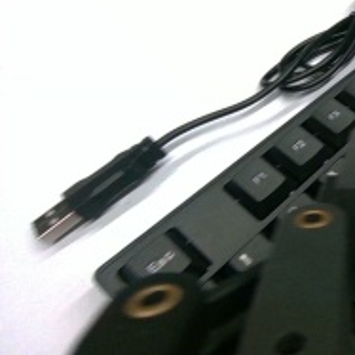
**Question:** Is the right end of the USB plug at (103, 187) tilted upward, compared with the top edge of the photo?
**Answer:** Yep

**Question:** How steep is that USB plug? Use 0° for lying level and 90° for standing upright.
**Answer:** 6°

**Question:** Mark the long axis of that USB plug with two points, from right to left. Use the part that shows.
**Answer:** (159, 145) and (38, 237)

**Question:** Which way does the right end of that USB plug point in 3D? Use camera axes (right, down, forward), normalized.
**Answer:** [0.74, -0.67, 0.05]

